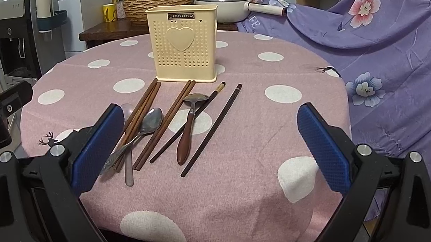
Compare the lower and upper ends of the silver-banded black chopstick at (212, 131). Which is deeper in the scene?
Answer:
The upper end.
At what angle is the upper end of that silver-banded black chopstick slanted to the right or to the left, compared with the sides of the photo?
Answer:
33° to the right.
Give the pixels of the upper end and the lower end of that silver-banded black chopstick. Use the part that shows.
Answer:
(241, 84) and (181, 176)
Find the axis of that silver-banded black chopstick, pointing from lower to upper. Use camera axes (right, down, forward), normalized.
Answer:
[0.37, -0.58, 0.73]
